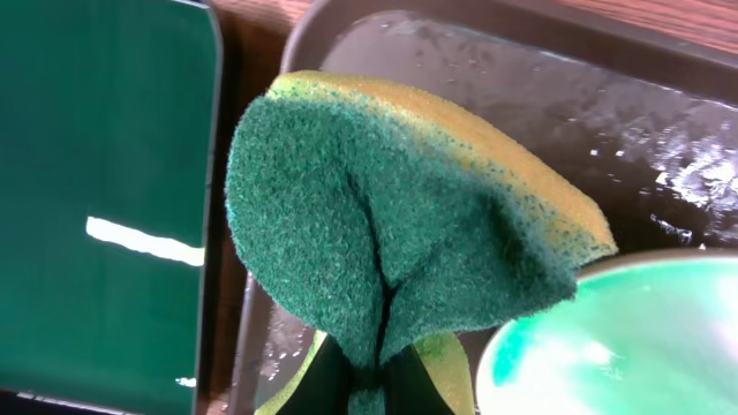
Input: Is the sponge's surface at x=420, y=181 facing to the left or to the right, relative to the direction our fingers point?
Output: Left
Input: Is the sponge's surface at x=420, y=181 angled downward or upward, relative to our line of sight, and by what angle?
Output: Down by 4°
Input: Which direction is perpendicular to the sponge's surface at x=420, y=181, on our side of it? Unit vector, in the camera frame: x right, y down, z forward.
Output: (-0.14, 0.14, -0.98)
